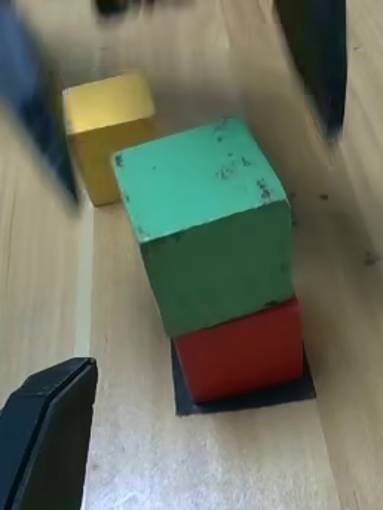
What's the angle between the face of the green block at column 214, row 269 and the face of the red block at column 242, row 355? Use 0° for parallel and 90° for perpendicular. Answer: 5°
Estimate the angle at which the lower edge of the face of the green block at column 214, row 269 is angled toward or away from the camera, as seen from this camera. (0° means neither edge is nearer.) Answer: 41° away from the camera
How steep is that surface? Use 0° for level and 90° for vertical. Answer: 87°
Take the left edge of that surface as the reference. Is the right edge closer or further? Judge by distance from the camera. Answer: further
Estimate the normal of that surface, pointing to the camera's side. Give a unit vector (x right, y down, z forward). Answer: x=0.23, y=0.62, z=-0.75
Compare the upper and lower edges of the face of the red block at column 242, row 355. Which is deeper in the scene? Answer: the lower edge
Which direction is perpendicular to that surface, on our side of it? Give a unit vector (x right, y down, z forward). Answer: x=0.15, y=0.63, z=-0.76
